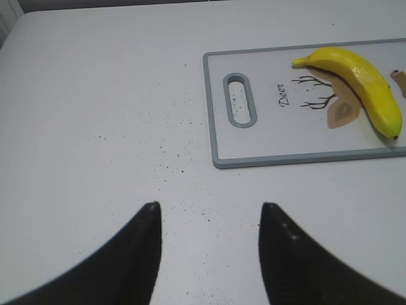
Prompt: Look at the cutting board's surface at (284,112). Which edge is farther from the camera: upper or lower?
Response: upper

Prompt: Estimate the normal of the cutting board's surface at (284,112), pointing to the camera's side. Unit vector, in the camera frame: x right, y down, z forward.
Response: x=-0.07, y=-0.57, z=-0.82

